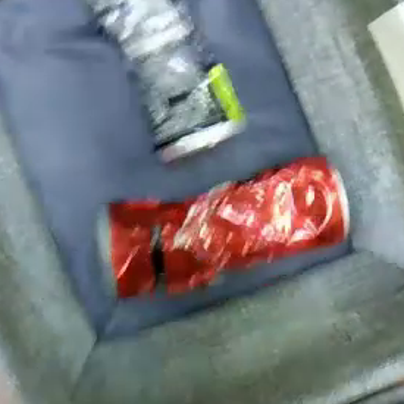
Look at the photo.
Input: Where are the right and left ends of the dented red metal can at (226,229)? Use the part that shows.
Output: (345,194) and (107,267)
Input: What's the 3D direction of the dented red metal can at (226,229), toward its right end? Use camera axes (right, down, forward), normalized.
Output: [0.95, -0.30, 0.07]
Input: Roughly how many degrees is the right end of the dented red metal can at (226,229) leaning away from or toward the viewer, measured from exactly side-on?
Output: away by 6 degrees
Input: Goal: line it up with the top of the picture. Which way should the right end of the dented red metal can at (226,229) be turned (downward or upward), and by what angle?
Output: turn it down by 17 degrees
